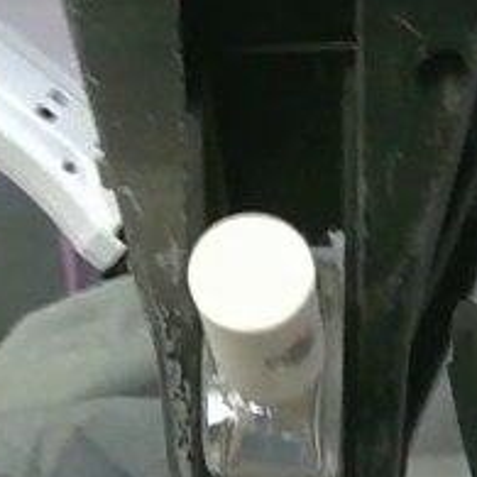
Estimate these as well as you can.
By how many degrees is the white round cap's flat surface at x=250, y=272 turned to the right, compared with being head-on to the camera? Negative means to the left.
-8
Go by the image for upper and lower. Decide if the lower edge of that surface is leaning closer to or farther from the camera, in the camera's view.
Closer to the camera
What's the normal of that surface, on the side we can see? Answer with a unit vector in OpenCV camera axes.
x=-0.14, y=-0.42, z=-0.90
